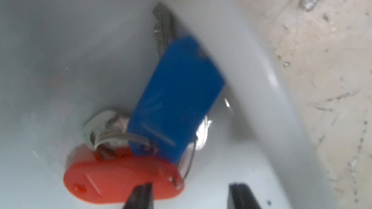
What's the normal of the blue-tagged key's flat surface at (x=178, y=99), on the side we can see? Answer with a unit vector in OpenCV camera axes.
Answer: (-0.10, 0.40, -0.91)
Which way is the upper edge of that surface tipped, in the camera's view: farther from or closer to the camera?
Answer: closer
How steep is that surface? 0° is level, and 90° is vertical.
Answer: 8 deg
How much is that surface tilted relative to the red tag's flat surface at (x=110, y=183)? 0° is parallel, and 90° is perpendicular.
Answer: 14 deg
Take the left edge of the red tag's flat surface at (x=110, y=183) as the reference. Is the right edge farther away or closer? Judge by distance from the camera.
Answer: closer
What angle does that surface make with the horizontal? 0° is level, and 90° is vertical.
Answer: 7 deg
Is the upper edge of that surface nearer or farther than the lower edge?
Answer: nearer
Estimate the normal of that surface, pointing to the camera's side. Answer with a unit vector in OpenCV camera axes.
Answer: (-0.18, 0.60, -0.78)
